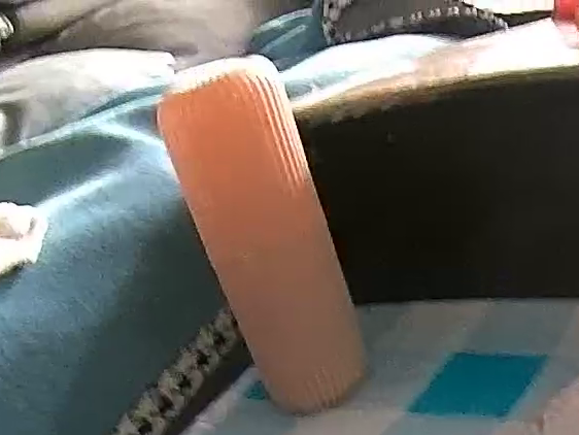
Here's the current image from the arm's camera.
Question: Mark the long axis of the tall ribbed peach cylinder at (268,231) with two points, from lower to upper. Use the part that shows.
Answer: (330,405) and (212,60)

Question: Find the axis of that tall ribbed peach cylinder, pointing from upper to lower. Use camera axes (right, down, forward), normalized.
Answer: (0.31, 0.91, 0.27)

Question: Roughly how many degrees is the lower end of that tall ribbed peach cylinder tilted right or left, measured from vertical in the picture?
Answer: 19 degrees right

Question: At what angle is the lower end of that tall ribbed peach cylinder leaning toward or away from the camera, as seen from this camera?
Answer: 17 degrees away from the camera

